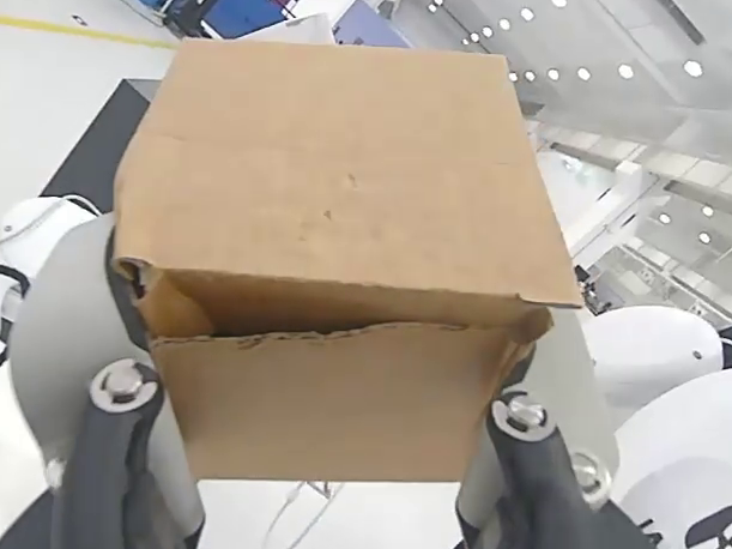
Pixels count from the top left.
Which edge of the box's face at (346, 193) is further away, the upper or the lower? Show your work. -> Normal (right, down, forward): [0.10, -0.63, -0.77]
Result: The upper edge.
